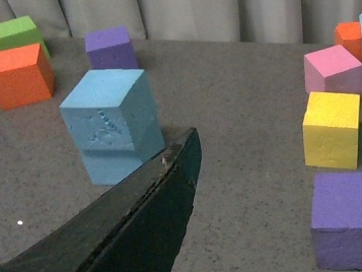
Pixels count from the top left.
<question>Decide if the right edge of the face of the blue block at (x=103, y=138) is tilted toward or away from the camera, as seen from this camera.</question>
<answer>Toward the camera</answer>
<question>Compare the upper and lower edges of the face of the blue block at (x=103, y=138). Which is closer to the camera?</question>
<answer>The upper edge</answer>
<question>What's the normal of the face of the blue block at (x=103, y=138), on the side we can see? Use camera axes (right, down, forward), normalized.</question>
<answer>[-0.25, 0.69, -0.68]</answer>
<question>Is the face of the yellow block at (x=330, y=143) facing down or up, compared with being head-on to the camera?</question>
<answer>Down</answer>
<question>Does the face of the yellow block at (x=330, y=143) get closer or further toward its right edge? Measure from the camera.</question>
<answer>Closer</answer>
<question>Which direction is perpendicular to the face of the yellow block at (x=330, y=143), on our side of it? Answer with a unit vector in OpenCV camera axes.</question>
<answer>[-0.37, 0.68, -0.63]</answer>
